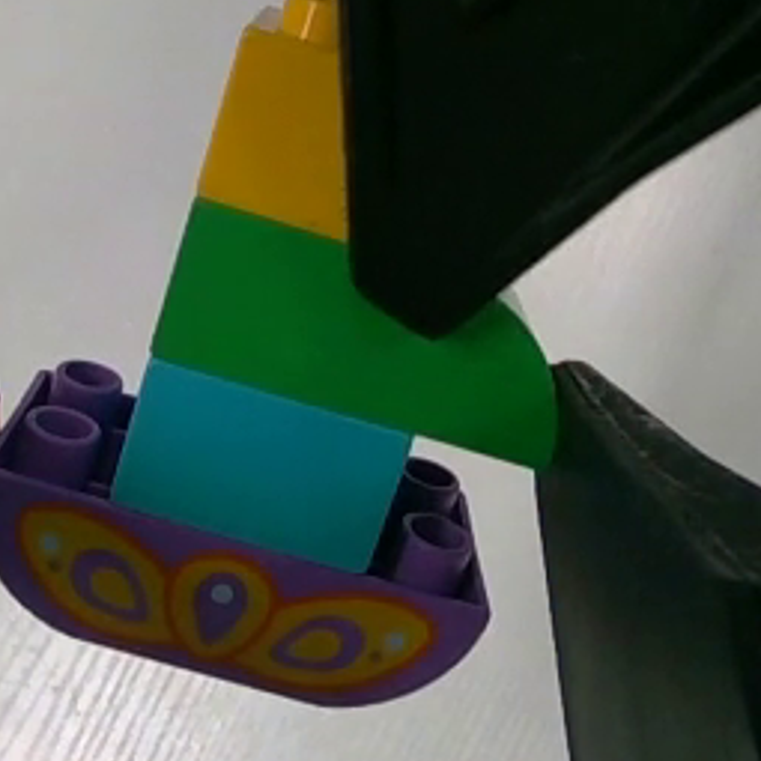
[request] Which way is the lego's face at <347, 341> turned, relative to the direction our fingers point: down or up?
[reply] up
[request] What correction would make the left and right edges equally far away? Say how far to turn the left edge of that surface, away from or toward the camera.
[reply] 0°
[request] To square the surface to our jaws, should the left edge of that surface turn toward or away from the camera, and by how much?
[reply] turn it toward the camera by 2°
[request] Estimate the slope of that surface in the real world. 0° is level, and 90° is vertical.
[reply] 35°
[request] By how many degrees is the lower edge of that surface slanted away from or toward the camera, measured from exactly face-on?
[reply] away by 20°
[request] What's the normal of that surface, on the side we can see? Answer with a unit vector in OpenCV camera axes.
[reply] x=0.03, y=0.38, z=-0.93
